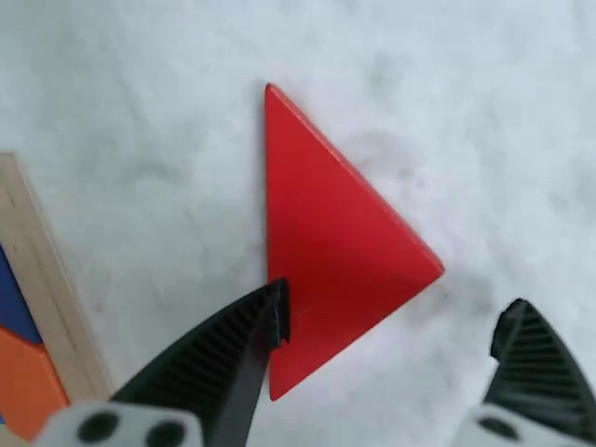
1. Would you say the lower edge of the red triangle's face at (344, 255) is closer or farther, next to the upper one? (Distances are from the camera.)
Farther.
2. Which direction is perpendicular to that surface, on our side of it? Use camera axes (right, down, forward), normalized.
[-0.19, 0.32, -0.93]
